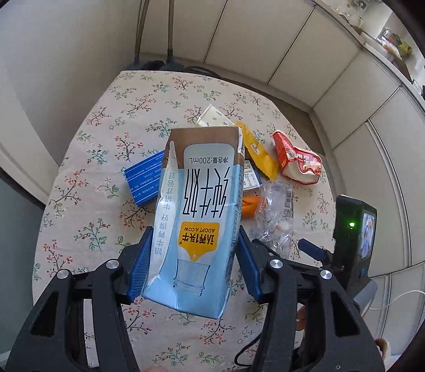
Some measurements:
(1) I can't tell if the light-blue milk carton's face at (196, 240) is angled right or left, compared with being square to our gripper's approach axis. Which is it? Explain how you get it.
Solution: Normal (right, down, forward): [-0.28, -0.31, -0.91]
Fingers: [-0.10, -0.26, 0.96]
Result: Left
